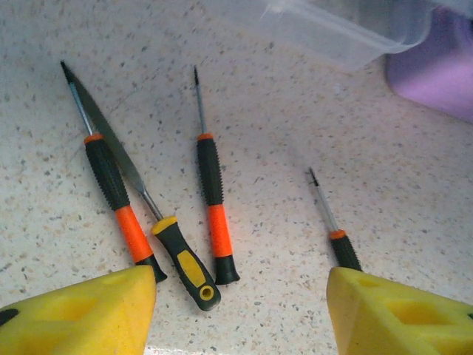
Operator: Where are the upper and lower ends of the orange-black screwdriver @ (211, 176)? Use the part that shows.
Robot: (194, 66) and (227, 283)
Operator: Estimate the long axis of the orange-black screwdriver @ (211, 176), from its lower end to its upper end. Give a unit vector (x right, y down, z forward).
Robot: [-0.16, -0.97, 0.18]
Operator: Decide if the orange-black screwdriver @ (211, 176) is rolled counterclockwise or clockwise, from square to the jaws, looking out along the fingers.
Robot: CCW
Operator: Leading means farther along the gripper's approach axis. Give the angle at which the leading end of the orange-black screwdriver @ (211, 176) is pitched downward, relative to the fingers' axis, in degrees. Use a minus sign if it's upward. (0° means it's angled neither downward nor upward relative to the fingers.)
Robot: -53
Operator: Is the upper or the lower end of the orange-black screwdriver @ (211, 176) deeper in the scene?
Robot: upper
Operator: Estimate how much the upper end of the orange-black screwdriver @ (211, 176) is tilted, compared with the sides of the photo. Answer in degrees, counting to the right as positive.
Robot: -9
